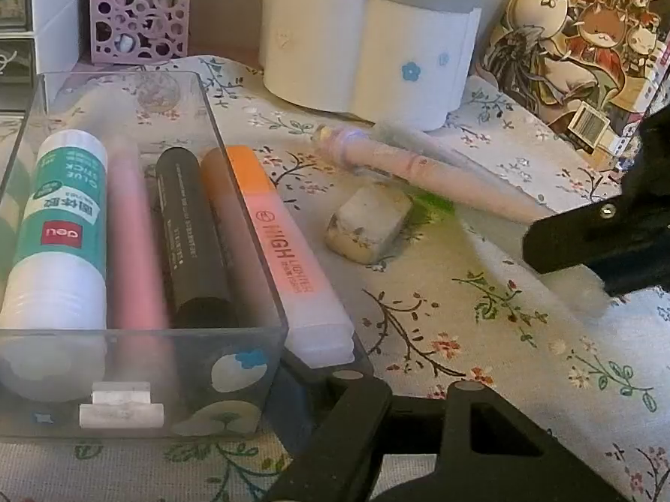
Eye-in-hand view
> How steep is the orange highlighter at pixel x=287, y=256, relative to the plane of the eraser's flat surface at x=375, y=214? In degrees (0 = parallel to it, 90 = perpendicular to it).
2 degrees
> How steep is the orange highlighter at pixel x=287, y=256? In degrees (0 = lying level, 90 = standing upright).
0 degrees
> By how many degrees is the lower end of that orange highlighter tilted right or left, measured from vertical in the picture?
right by 24 degrees
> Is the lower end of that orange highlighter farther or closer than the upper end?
closer
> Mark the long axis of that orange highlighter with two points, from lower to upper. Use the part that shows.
x=336, y=370 and x=234, y=143
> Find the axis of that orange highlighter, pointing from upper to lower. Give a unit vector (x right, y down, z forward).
[0.35, 0.62, -0.70]
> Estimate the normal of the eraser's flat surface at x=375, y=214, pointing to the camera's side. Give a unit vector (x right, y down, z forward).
[0.25, -0.76, -0.60]
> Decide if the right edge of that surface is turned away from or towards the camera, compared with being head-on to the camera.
away from the camera
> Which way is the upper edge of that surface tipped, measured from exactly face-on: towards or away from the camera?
away from the camera
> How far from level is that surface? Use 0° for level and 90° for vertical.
3 degrees
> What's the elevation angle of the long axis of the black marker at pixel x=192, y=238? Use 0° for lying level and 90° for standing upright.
1 degree
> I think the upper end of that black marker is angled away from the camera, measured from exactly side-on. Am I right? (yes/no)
yes
